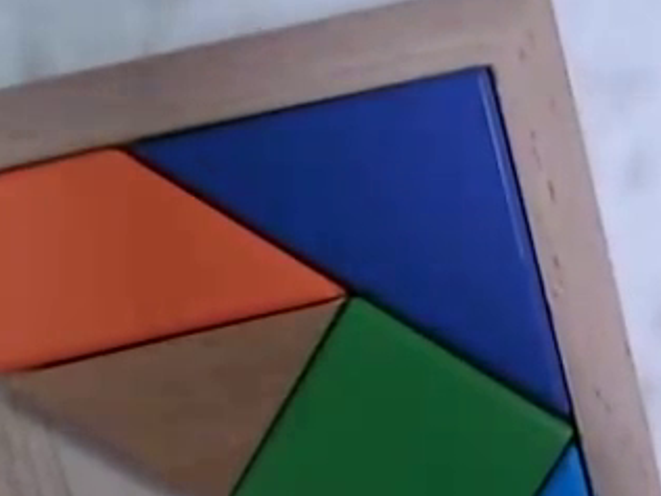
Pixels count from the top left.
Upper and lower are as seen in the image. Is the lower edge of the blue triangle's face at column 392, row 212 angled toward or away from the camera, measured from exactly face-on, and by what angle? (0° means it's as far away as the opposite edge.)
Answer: 8 degrees toward
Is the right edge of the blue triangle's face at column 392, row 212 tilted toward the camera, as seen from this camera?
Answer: yes
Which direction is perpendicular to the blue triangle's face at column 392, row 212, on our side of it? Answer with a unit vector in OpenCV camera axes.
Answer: x=-0.29, y=-0.09, z=-0.95
